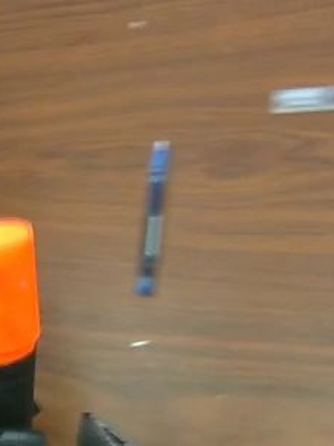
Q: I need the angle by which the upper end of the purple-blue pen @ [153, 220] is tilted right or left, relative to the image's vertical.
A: 6° right.
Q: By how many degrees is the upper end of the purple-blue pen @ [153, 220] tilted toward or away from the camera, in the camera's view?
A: 26° away from the camera.
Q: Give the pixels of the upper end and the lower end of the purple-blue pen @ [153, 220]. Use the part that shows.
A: [162, 141] and [145, 295]
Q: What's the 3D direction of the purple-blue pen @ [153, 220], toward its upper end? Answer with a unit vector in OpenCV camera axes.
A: [0.06, -0.90, 0.43]
